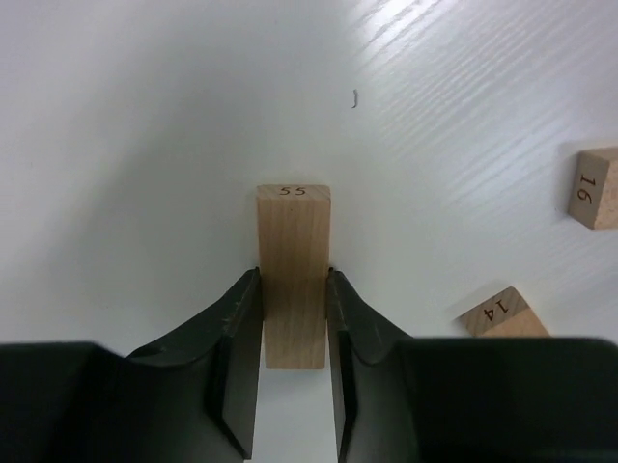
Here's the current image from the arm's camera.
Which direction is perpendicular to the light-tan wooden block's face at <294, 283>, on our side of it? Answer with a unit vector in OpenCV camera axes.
(0.01, 0.45, -0.90)
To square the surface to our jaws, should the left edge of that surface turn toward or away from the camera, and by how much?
Turn it away from the camera by 1 deg.
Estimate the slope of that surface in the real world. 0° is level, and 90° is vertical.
1 deg.
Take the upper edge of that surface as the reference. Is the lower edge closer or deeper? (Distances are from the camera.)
Deeper.
